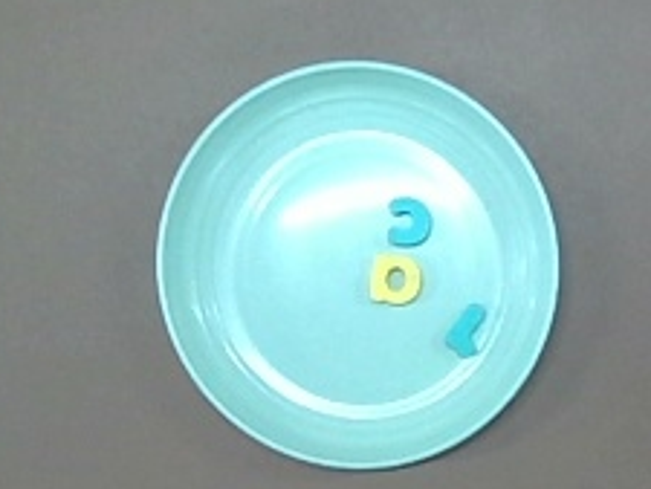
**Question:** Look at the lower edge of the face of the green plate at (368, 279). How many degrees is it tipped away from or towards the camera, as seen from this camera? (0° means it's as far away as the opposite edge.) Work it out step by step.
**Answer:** Normal (right, down, forward): [-0.13, -0.04, -0.99]
Result: Towards by 1°

